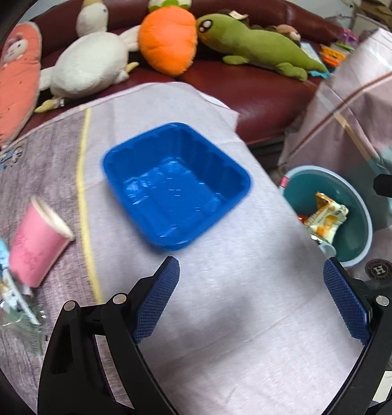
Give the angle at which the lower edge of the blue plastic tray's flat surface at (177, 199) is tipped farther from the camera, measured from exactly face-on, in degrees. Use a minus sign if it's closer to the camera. -33
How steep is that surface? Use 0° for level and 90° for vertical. 3°.
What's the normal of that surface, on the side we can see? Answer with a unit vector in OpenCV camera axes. [0.06, -0.52, -0.85]
